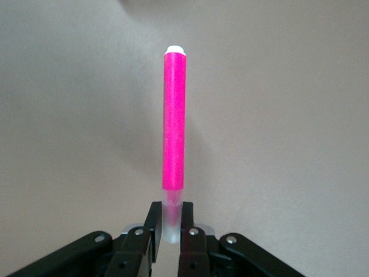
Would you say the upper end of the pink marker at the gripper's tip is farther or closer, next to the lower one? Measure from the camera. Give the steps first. Ends: upper (175, 46); lower (172, 242)
Axis, lower to upper (right, down, forward): x=0.03, y=-0.98, z=-0.17
Result: Closer.
